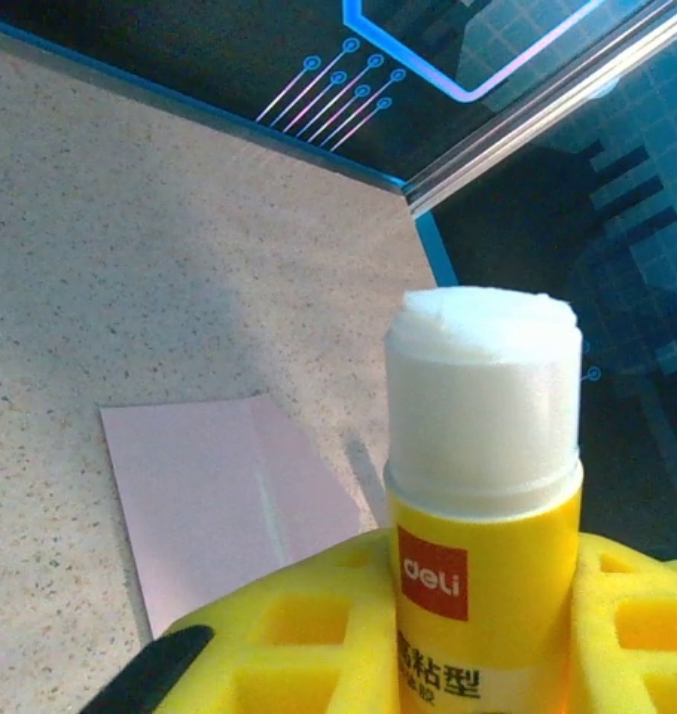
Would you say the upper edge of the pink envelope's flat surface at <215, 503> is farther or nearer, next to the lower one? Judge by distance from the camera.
Farther
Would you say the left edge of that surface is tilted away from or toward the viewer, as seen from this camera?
Toward
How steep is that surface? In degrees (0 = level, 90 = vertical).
1 degree
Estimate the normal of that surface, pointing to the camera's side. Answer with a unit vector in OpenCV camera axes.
[0.66, -0.40, -0.64]
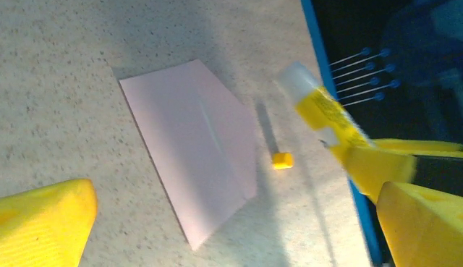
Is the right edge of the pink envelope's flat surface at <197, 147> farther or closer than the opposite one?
Farther
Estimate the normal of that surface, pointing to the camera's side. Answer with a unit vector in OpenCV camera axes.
[0.66, -0.18, -0.73]
